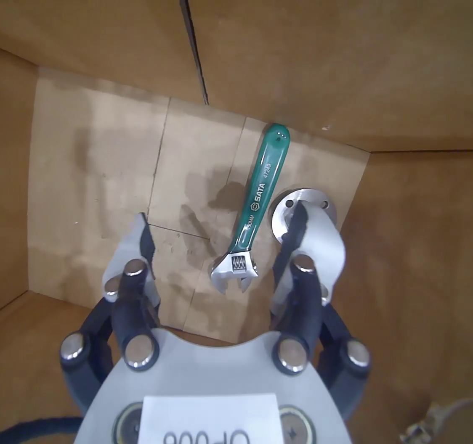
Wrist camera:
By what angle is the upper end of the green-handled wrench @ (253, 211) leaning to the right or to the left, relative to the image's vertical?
To the right by 18 degrees
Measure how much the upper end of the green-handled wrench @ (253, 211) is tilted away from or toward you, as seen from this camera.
Toward me by 14 degrees
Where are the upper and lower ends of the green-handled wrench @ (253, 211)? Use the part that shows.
(280, 124) and (226, 294)
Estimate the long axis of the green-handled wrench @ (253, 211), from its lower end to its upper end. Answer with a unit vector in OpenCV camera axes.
(0.28, -0.92, -0.28)
